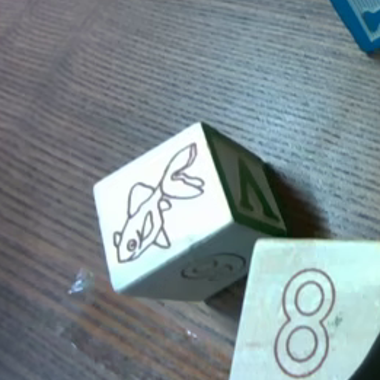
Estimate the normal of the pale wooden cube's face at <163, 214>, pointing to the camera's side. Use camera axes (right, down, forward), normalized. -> [-0.61, -0.28, -0.74]
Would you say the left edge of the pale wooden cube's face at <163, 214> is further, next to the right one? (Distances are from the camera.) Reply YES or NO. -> YES
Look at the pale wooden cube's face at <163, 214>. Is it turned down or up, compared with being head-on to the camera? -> Up
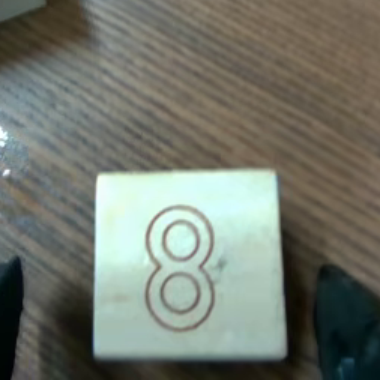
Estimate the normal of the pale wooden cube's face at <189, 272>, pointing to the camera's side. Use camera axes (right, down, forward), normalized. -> [-0.01, -0.04, -1.00]
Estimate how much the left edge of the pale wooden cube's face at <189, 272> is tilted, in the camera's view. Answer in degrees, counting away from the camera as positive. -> 1
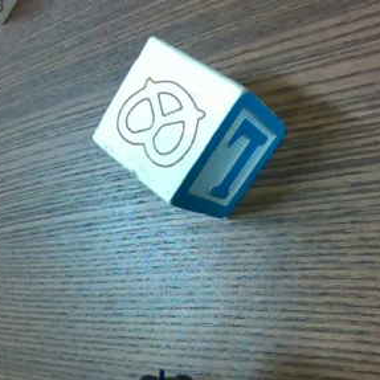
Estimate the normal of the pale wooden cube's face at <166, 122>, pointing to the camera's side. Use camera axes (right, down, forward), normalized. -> [-0.48, -0.17, -0.86]
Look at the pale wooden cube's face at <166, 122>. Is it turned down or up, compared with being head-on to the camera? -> Up
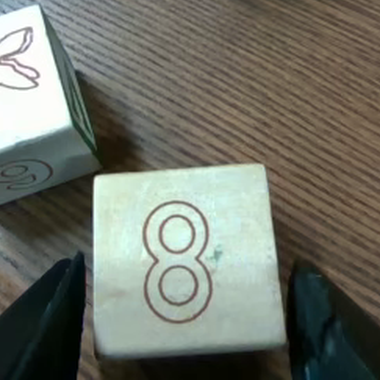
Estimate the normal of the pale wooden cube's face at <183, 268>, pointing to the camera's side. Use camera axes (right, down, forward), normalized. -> [-0.01, -0.19, -0.98]
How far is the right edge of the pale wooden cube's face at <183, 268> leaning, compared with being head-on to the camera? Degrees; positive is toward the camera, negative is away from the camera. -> 1
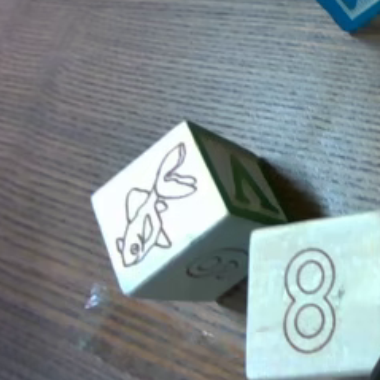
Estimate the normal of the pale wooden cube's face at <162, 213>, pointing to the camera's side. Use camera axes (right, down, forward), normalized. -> [-0.66, -0.24, -0.71]
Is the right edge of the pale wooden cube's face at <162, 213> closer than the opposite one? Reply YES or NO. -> YES
